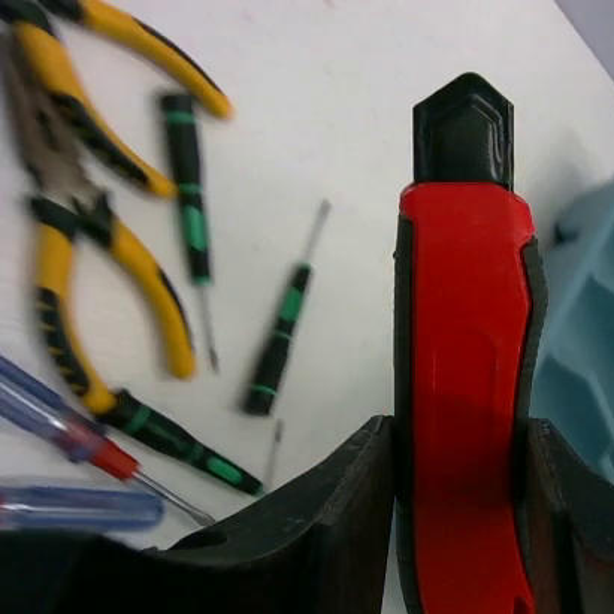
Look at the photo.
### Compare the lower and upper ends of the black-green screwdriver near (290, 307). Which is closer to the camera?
lower

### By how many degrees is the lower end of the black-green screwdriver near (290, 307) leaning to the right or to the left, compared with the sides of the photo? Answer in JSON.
{"direction": "left", "degrees": 18}

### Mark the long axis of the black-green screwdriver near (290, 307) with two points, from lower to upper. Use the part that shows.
(254, 415) and (326, 200)

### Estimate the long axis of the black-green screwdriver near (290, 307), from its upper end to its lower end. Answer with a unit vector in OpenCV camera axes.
[-0.27, 0.85, -0.44]

